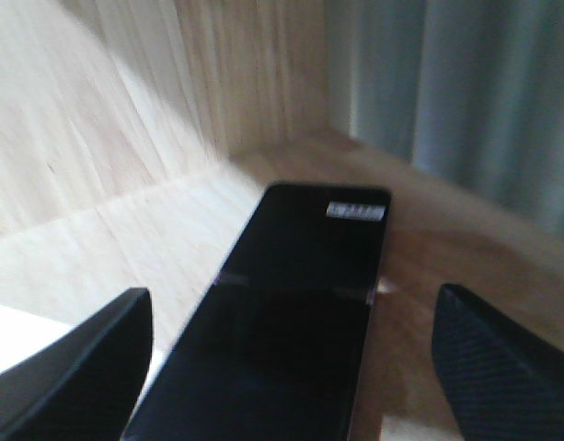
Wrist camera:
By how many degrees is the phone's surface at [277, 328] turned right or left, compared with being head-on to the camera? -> 11 degrees left
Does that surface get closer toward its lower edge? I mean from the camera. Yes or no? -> yes
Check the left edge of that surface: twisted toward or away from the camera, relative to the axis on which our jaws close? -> away
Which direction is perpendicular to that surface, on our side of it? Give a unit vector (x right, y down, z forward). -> x=-0.13, y=-0.83, z=-0.54
